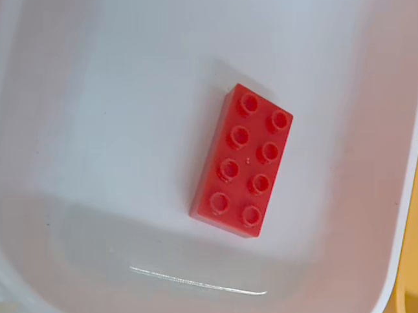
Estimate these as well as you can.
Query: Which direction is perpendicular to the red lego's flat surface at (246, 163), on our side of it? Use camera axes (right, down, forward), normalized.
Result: (0.27, -0.19, -0.94)
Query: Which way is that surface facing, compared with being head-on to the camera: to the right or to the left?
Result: right
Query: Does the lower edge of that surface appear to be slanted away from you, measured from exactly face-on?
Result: nope
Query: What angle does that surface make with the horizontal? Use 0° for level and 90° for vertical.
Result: 2 degrees
